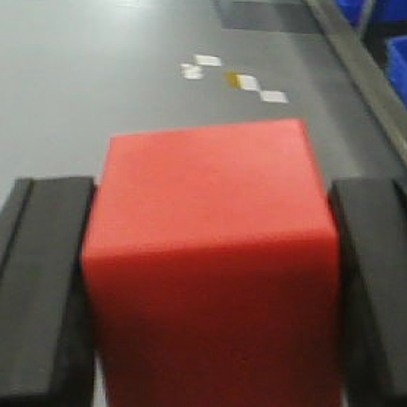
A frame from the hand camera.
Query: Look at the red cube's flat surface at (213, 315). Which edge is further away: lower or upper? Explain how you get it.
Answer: Normal (right, down, forward): x=0.02, y=0.58, z=-0.82
Result: the lower edge
